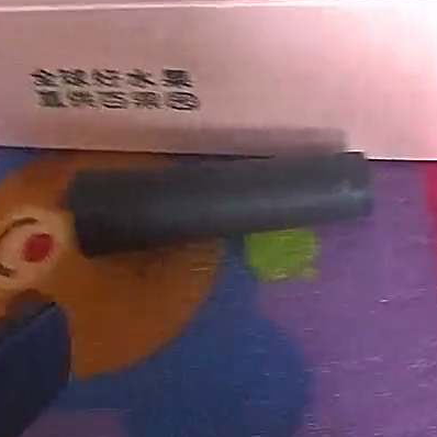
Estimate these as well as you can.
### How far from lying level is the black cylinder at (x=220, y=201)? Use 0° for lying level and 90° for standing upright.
1 degree.

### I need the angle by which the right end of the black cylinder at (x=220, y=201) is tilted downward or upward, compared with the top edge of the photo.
8 degrees up.

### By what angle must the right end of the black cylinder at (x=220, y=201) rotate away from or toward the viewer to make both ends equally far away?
Turn it 3 degrees away from the viewer.

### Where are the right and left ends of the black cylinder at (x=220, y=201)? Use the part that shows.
(x=371, y=179) and (x=68, y=220)

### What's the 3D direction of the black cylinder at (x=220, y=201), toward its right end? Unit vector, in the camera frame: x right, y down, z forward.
x=0.99, y=-0.14, z=-0.06

